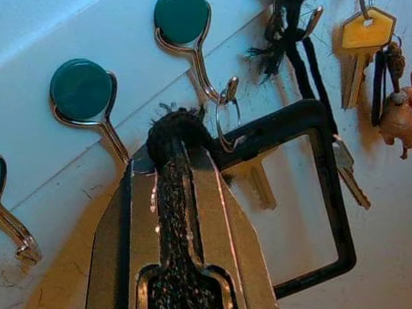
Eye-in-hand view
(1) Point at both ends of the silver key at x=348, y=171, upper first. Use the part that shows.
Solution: x=334, y=136 and x=362, y=209
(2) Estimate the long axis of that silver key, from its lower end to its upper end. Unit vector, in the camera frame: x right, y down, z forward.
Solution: [-0.40, -0.71, -0.58]
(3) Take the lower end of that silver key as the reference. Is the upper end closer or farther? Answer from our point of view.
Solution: closer
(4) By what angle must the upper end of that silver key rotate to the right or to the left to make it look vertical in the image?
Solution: turn it right by 21 degrees
